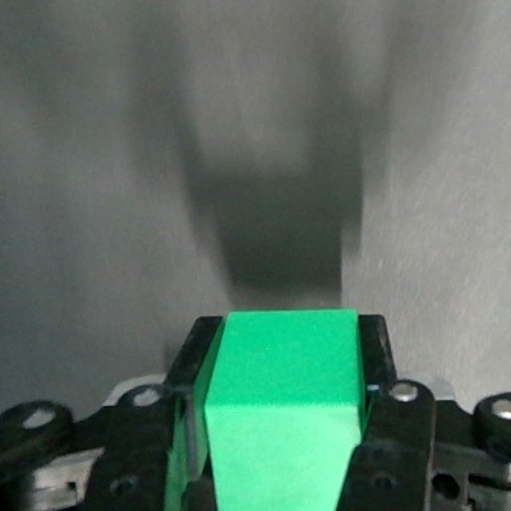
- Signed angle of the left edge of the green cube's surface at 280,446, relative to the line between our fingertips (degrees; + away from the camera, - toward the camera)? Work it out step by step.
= Normal (right, down, forward): x=-0.15, y=0.38, z=-0.91
Line between the fingertips: x=0.99, y=-0.01, z=-0.13
Result: 2
